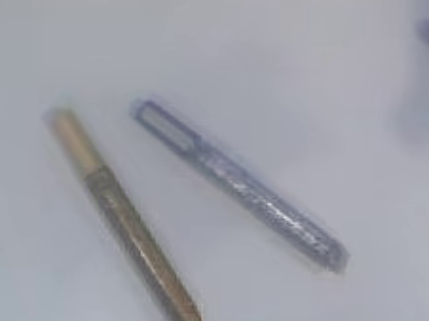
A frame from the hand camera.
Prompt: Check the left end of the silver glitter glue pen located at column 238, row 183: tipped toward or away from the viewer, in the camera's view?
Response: Toward the viewer.

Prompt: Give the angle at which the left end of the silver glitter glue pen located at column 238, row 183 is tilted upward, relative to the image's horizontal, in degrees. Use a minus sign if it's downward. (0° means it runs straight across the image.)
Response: 38

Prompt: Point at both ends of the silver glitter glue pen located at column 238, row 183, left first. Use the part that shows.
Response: column 137, row 104 and column 345, row 267

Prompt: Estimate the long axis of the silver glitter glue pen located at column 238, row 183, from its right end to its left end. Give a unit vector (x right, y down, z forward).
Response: (-0.77, -0.61, -0.19)

